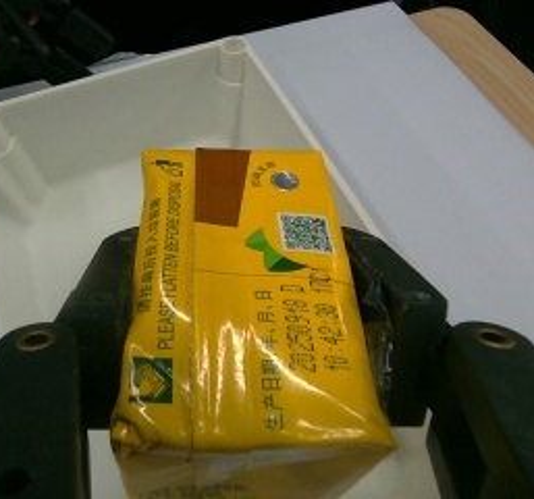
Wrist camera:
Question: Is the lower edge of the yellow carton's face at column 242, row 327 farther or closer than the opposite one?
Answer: Closer

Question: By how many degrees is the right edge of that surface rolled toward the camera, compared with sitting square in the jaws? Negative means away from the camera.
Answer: -1

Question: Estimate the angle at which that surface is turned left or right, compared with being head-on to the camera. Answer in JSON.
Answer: {"direction": "right", "degrees": 5}

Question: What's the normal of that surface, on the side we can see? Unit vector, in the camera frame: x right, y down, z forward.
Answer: x=0.13, y=-0.54, z=-0.83

